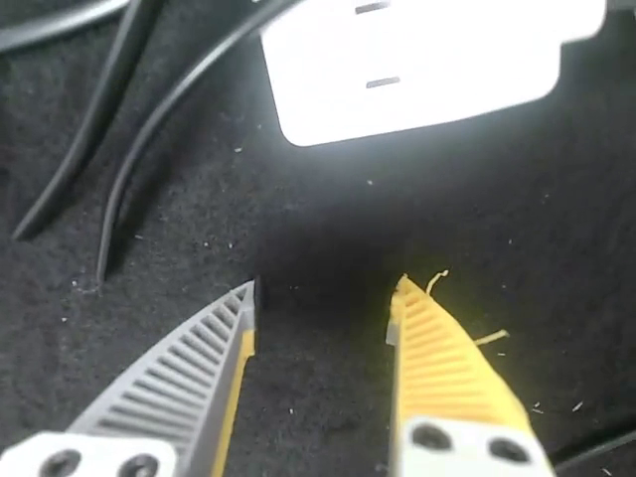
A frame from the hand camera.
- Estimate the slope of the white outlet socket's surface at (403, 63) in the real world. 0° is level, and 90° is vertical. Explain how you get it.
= Normal (right, down, forward): x=-0.03, y=0.43, z=-0.90
Up: x=0.05, y=0.42, z=-0.91
Result: 5°
